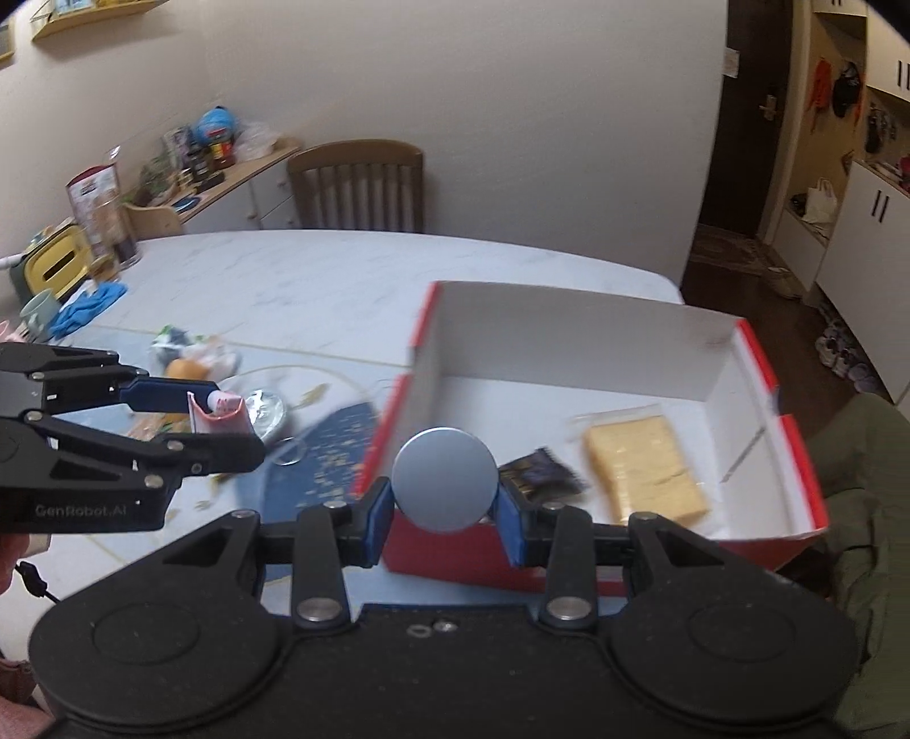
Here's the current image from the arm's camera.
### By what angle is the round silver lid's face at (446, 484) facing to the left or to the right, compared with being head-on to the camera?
0 degrees

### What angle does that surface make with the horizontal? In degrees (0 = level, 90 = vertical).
39 degrees

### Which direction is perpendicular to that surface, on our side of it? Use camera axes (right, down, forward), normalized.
(0.02, -0.15, -0.99)

